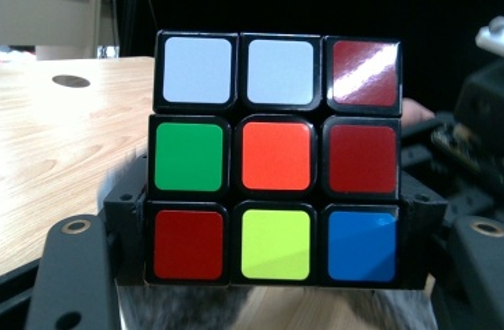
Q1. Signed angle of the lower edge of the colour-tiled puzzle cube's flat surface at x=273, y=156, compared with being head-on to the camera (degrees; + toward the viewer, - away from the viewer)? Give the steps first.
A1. Normal (right, down, forward): x=0.03, y=0.00, z=-1.00
Result: 2

